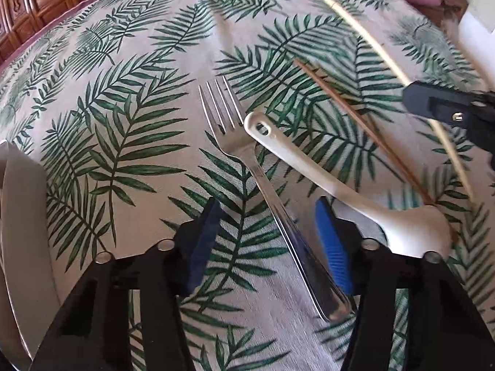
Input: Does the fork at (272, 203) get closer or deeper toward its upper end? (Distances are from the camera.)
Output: Deeper.
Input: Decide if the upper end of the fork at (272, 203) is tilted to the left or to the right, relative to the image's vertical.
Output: Left.
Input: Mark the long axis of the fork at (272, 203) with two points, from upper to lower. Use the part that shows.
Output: (206, 82) and (343, 318)
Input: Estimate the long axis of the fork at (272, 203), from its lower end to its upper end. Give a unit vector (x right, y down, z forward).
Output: x=-0.45, y=-0.84, z=0.29
